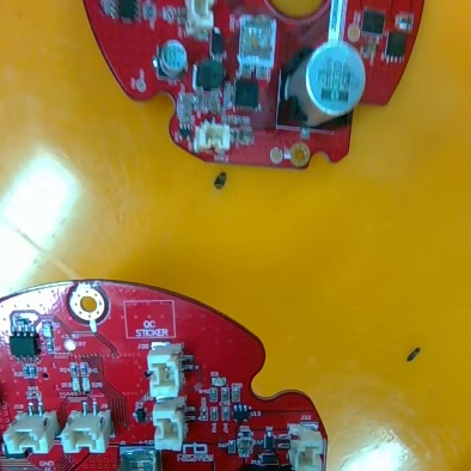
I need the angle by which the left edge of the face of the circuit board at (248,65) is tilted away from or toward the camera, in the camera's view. 17 degrees toward the camera
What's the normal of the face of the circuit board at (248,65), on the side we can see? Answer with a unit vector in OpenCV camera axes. (0.27, 0.02, -0.96)
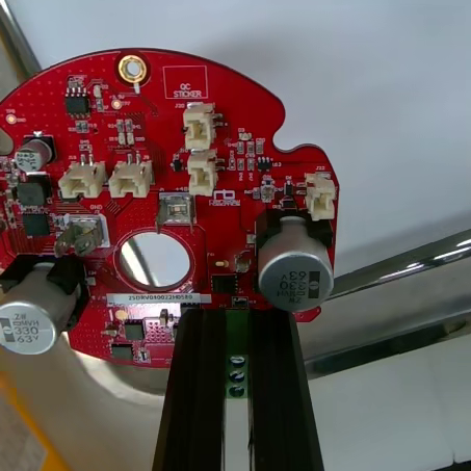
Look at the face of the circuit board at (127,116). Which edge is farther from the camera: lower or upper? the lower edge
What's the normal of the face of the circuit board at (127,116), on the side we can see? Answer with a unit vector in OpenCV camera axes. (0.00, 0.54, -0.84)
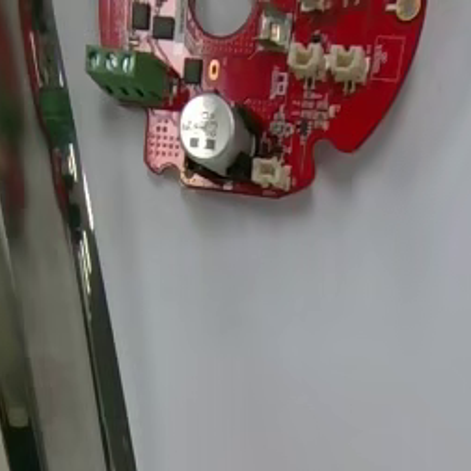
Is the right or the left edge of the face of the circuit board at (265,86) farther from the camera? the left edge
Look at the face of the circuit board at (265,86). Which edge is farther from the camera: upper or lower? the upper edge
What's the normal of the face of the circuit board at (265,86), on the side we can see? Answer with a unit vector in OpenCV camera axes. (-0.41, -0.16, -0.90)
